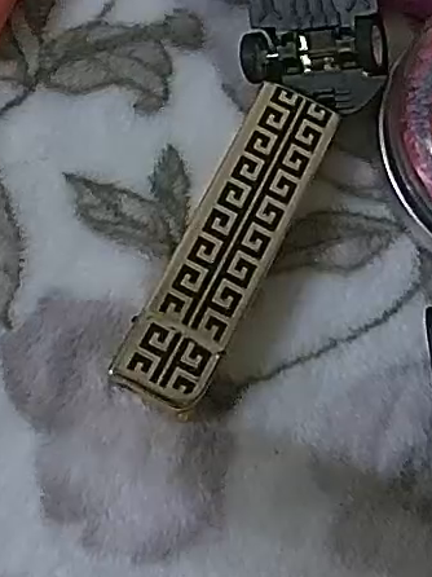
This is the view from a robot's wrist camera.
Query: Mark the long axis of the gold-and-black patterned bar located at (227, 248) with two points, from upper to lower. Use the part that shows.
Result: (302, 94) and (150, 400)
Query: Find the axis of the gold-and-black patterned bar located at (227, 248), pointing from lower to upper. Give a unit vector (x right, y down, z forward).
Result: [0.44, -0.86, 0.25]
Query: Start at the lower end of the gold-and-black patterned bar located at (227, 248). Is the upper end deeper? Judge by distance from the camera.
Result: yes
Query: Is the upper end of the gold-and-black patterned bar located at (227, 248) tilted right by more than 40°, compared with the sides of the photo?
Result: no
